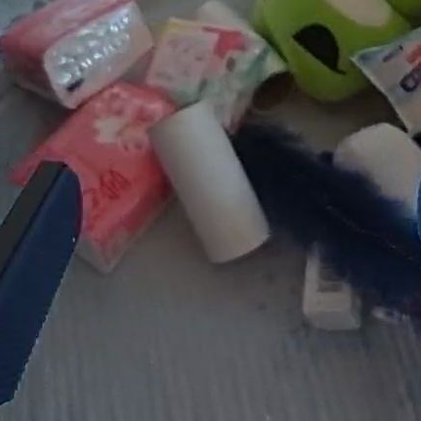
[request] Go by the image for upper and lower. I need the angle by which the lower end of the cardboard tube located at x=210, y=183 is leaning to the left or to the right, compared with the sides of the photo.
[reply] Right by 23°
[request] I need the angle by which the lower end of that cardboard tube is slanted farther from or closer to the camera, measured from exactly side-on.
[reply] Farther by 7°
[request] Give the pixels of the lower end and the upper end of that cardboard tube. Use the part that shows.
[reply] x=243, y=256 and x=179, y=110
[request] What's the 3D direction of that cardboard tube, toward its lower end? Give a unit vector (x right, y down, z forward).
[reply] x=0.39, y=0.91, z=0.15
